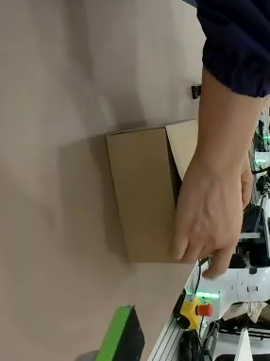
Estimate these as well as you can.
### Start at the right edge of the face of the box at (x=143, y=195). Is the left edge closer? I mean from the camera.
No

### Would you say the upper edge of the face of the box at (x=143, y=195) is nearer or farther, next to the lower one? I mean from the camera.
Nearer

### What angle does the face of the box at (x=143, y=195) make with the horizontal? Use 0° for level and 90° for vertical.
89°

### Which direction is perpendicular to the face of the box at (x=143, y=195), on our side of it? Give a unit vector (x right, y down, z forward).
x=-0.43, y=0.30, z=-0.85

